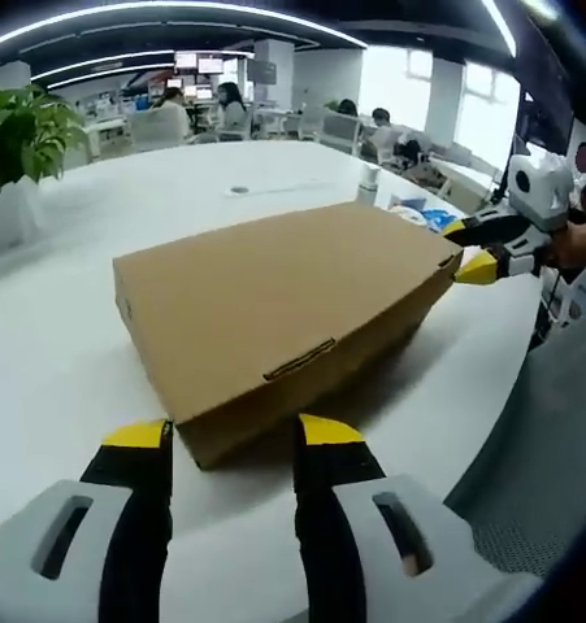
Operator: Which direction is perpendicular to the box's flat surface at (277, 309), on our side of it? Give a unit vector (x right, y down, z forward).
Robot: [0.12, -0.74, -0.66]
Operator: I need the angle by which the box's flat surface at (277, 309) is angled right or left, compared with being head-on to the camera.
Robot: 7 deg right.
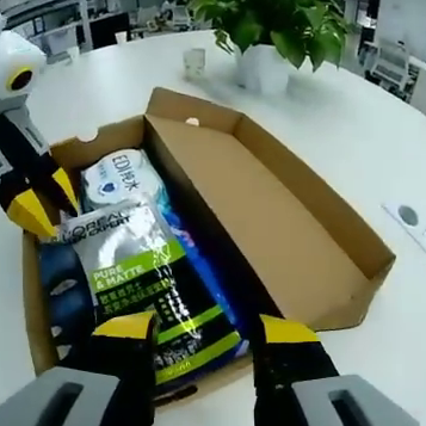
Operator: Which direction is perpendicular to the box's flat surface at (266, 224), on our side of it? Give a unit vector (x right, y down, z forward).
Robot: [0.45, -0.73, -0.51]
